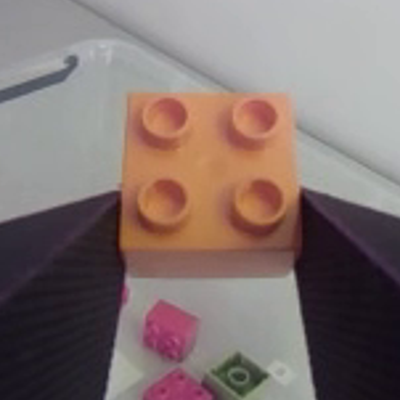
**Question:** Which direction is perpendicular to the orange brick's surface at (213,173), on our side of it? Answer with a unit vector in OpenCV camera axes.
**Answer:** (-0.01, -0.32, -0.95)

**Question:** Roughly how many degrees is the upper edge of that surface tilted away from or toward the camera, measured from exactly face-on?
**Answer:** Away by 21°.

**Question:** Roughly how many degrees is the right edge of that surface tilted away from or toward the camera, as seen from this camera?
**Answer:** Away by 1°.

